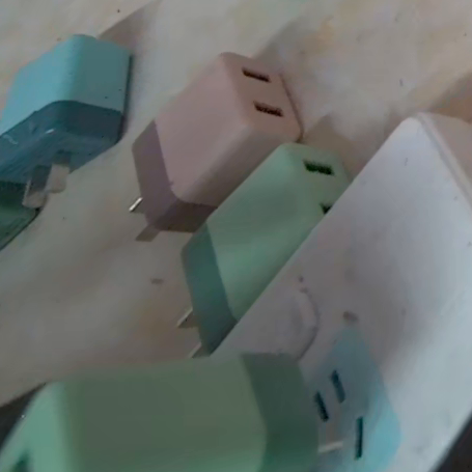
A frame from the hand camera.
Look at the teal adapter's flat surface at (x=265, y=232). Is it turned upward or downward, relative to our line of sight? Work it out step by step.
Normal (right, down, forward): (-0.75, -0.24, -0.62)
Result: up
